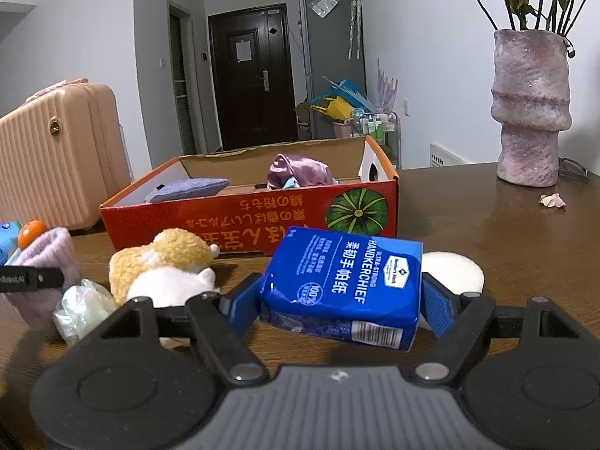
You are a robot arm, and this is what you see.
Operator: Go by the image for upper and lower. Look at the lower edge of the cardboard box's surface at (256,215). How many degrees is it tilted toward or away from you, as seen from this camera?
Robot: 28° away
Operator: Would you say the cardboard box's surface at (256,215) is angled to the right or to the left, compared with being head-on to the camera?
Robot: Left
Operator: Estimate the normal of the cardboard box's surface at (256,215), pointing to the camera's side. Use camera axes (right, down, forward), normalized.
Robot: [-0.07, 0.48, -0.87]
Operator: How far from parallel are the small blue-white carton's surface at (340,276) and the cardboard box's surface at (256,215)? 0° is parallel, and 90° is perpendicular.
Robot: 78°
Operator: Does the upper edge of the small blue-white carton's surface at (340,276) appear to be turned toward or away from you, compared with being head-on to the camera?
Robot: Away
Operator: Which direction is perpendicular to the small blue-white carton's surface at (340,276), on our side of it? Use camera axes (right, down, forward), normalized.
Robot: [-0.05, -0.76, -0.65]
